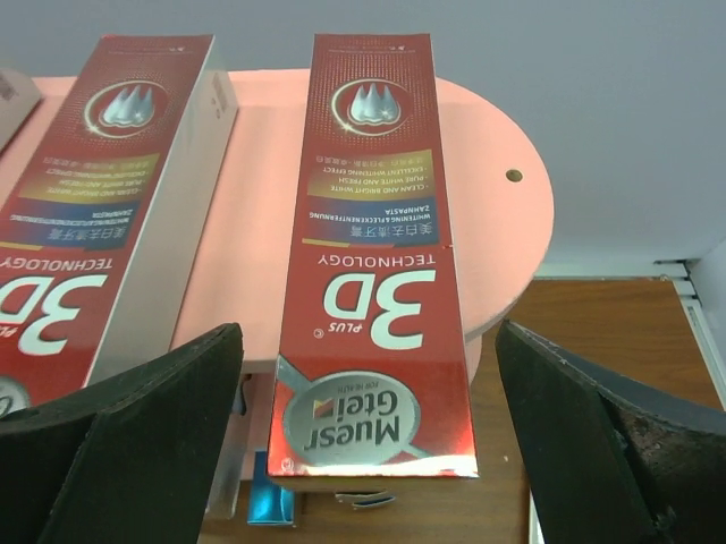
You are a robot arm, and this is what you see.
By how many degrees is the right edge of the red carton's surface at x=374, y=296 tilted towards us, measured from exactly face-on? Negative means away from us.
0
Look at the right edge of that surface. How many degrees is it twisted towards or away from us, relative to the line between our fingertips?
0°
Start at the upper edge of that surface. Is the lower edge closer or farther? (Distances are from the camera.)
Closer
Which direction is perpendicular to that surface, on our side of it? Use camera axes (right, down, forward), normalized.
x=-0.02, y=-0.52, z=-0.85
